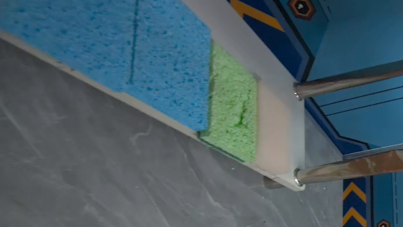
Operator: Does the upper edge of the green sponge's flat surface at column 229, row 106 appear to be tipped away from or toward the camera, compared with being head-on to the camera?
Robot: Away.
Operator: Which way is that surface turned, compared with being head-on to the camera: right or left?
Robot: Right.
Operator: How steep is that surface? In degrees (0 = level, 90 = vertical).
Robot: 1 degree.
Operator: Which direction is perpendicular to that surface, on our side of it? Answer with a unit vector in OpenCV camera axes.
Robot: x=0.69, y=-0.26, z=-0.68
